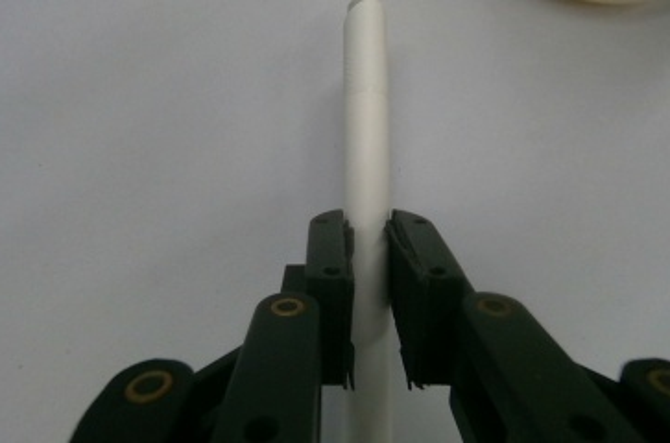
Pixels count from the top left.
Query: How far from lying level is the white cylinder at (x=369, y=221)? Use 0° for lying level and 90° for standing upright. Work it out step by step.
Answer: Ends: upper (x=361, y=0); lower (x=376, y=442)
Axis, lower to upper (right, down, forward): (-0.02, -0.99, 0.15)
Up: (0.06, -0.21, -0.98)
Result: 3 degrees
